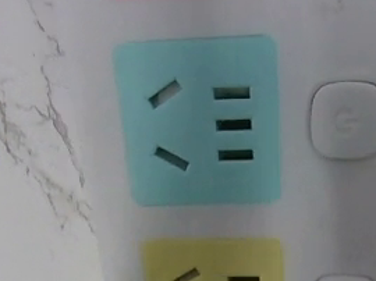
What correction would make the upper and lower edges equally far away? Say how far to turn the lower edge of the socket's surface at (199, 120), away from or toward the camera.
turn it 7° toward the camera
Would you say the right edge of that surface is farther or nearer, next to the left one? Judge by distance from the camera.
nearer
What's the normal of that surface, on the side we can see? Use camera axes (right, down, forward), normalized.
(-0.26, 0.16, -0.95)
